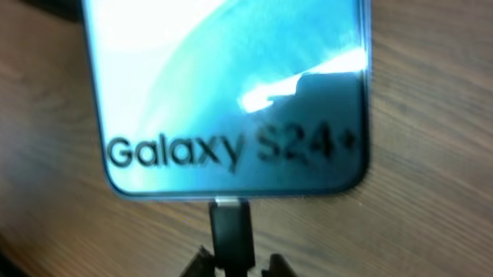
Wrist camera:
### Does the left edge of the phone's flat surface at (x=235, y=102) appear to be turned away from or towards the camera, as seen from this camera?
Away.

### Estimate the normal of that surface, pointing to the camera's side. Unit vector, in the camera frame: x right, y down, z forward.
(-0.17, 0.09, -0.98)

